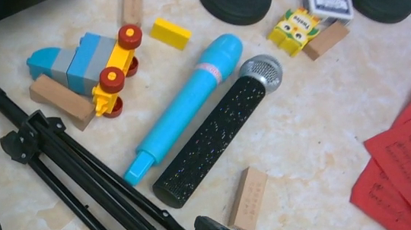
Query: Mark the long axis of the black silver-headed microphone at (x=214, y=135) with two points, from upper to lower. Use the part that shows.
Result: (x=271, y=56) and (x=163, y=202)
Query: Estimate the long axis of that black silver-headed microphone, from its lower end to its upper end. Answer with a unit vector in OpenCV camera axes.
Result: [0.48, -0.66, 0.58]
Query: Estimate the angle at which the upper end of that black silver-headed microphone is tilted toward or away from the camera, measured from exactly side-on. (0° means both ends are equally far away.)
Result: 36 degrees away
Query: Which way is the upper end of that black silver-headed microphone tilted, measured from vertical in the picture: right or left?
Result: right
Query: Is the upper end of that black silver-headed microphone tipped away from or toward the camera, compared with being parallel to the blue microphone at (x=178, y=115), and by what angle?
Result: 1 degree away
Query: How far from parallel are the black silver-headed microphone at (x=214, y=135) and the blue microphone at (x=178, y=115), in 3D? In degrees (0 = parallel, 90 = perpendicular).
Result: 2 degrees
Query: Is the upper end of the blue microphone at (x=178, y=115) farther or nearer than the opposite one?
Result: farther
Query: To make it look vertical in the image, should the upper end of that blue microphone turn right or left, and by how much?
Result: turn it 36 degrees left
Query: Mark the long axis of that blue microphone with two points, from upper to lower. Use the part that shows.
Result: (x=236, y=36) and (x=129, y=183)
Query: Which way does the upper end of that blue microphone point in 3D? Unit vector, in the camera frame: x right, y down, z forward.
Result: [0.46, -0.69, 0.56]
